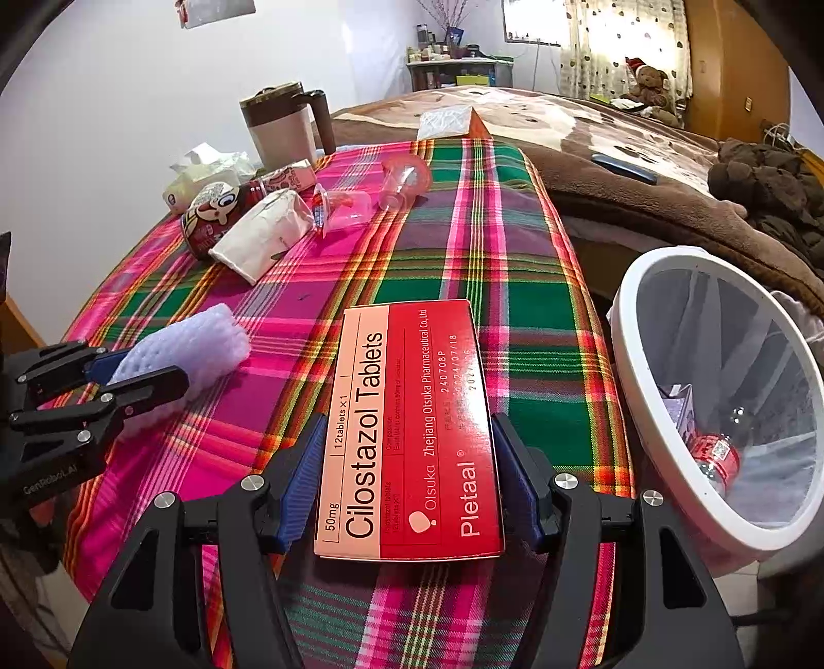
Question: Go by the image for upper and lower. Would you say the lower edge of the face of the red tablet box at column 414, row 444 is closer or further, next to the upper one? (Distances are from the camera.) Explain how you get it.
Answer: Normal (right, down, forward): [-0.08, -0.69, -0.72]
Result: Closer

